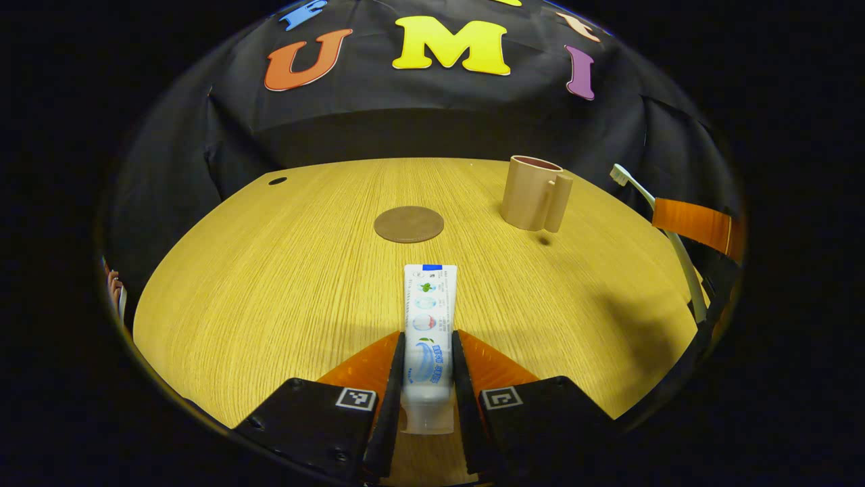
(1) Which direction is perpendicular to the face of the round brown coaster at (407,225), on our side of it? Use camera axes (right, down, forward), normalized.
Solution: (0.02, -0.78, -0.62)
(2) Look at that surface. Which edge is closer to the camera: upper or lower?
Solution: The lower edge.
